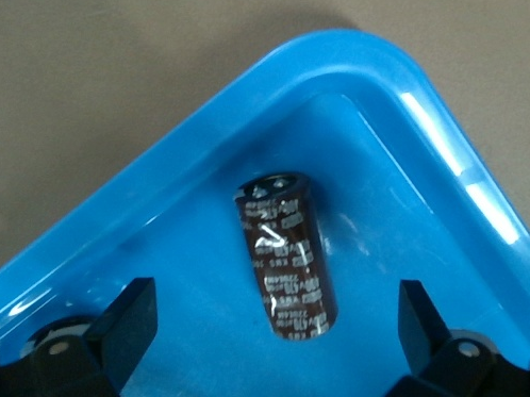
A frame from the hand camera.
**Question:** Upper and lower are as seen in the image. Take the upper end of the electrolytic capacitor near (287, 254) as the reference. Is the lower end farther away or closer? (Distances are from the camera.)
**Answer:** Farther away

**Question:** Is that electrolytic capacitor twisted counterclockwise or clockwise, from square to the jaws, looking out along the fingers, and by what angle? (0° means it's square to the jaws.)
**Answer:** 12 degrees counterclockwise

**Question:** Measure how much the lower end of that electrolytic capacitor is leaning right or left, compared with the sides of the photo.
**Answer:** 15 degrees right

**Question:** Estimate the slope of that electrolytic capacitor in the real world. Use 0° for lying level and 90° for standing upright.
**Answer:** 1 degree

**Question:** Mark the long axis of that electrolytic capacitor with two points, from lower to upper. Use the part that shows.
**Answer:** (310, 339) and (267, 176)

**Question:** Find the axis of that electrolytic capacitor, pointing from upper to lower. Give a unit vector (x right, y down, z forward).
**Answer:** x=0.25, y=0.91, z=0.34

